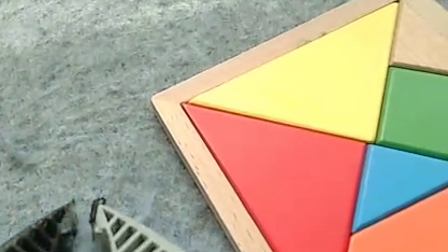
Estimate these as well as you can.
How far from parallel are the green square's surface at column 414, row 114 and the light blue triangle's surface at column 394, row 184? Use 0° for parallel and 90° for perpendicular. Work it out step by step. Normal (right, down, forward): [0.01, -0.52, -0.85]
Other normal: [0.01, -0.51, -0.86]
Result: 1°
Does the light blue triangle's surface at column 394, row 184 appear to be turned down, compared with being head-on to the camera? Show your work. Normal (right, down, forward): [0.01, -0.51, -0.86]
Result: nope
